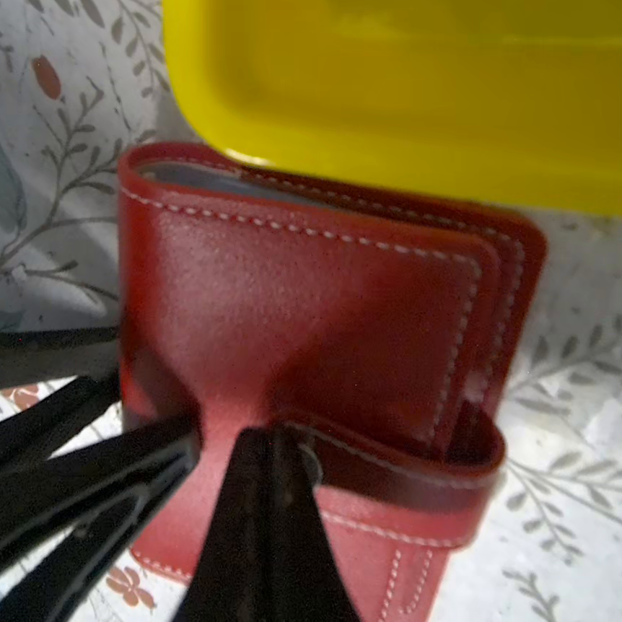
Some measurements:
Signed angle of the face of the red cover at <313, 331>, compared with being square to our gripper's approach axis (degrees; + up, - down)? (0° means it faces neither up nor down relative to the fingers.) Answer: 10
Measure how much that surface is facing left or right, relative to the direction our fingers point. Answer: 14 degrees left
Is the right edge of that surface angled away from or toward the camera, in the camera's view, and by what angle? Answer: 12 degrees toward
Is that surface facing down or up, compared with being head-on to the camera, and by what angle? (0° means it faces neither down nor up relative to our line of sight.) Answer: 32 degrees down
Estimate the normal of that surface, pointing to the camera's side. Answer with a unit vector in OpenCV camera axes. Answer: x=-0.18, y=0.49, z=-0.85
